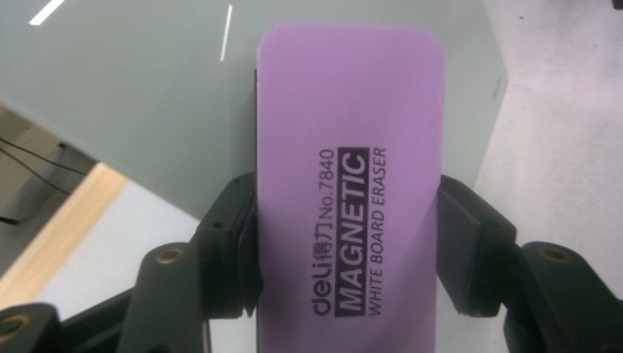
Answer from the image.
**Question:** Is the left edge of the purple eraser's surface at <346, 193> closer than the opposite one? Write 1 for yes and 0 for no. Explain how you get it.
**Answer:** Normal (right, down, forward): (0.07, 0.00, -1.00)
Result: 1

